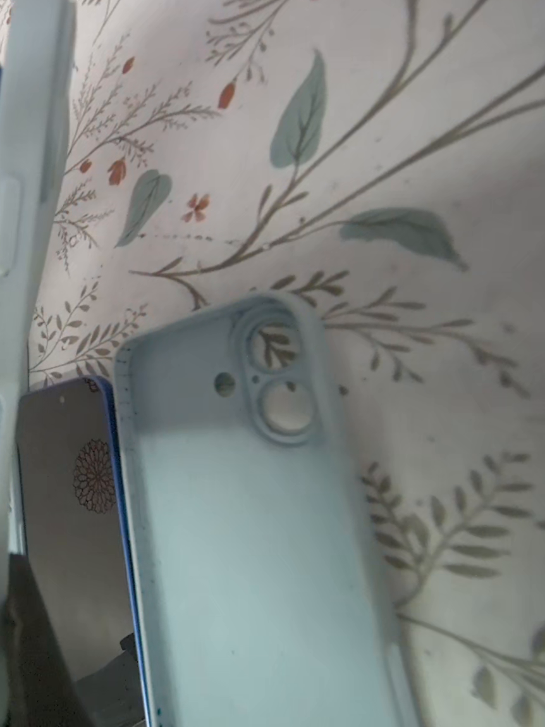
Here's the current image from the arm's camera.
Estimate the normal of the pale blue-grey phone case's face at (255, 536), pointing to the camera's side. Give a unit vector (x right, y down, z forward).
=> [-0.44, -0.06, -0.90]
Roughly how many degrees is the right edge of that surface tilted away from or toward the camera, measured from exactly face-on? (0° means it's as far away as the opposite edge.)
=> toward the camera by 29°
